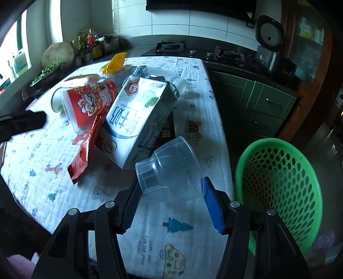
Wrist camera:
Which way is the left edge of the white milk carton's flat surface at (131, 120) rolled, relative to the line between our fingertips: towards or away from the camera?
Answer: away
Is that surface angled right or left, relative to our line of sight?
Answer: left
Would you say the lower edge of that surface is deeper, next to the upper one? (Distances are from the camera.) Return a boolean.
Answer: false
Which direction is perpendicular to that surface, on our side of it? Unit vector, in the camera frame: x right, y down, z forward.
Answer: x=-0.34, y=-0.24, z=-0.91
